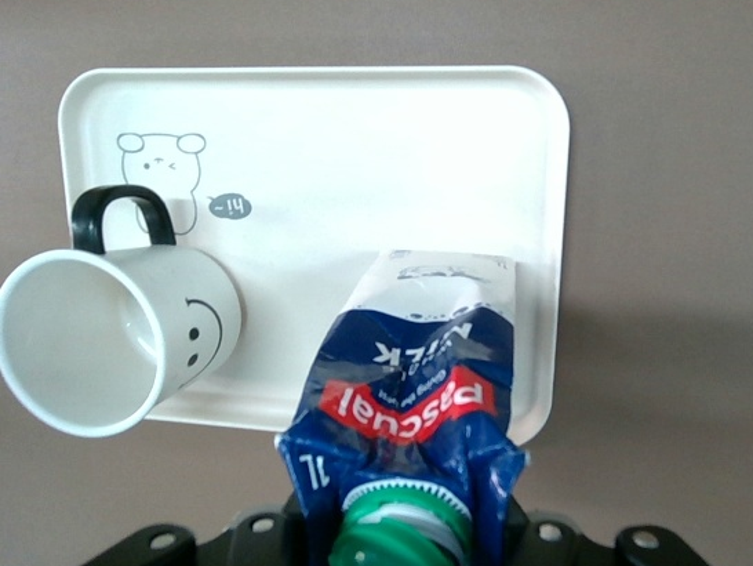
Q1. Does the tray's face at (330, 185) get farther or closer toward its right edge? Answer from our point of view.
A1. Closer

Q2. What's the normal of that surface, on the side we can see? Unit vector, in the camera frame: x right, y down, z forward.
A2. (-0.26, 0.16, -0.95)

